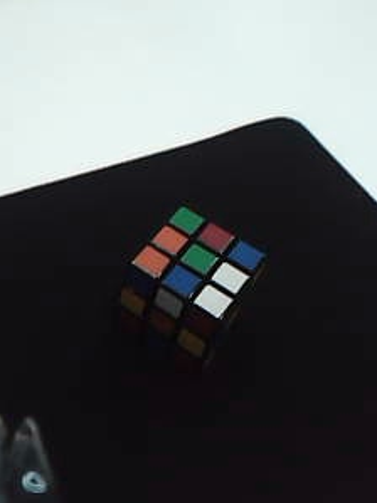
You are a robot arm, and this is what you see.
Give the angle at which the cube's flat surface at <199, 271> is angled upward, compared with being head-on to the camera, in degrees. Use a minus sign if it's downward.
37
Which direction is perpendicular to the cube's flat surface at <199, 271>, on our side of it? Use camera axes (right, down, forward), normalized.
[0.22, -0.60, -0.77]
